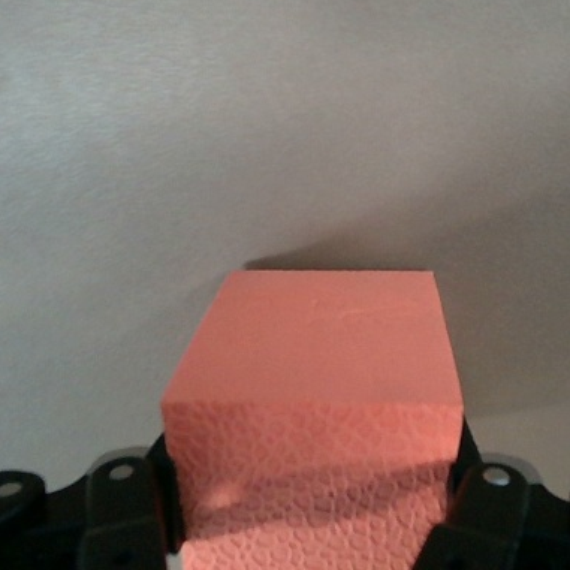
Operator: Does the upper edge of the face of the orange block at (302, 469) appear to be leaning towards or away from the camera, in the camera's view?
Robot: Towards
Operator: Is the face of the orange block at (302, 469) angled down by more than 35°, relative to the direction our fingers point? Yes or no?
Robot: No
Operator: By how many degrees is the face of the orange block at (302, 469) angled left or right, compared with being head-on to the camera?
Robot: 3° left
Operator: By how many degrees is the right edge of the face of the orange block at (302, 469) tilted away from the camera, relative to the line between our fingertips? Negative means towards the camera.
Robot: 2
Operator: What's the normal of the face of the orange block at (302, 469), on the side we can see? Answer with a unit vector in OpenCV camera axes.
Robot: [-0.08, 0.42, -0.90]
